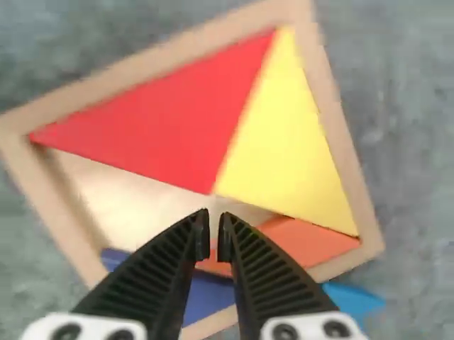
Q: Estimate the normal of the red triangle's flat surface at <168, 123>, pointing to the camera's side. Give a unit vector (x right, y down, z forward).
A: [0.13, 0.26, -0.96]
